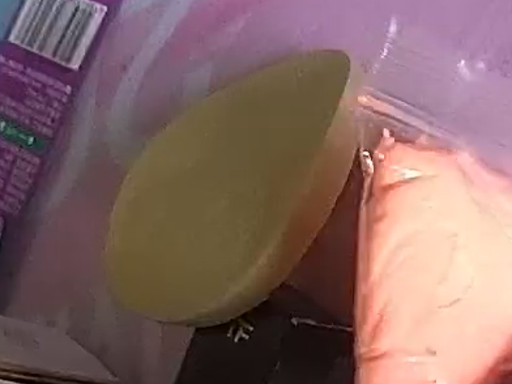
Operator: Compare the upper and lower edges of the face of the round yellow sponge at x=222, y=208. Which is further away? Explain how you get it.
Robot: Normal (right, down, forward): x=-0.69, y=-0.42, z=-0.59
Result: Upper.
